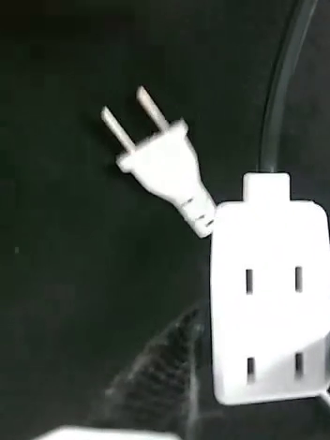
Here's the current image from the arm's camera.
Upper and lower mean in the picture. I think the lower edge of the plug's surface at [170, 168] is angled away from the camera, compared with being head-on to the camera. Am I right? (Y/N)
Y
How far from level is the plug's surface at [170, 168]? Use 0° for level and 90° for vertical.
7°
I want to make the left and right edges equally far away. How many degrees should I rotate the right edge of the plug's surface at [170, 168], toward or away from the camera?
0°
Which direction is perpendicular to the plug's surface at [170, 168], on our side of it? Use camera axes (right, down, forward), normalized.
[-0.01, 0.46, -0.89]
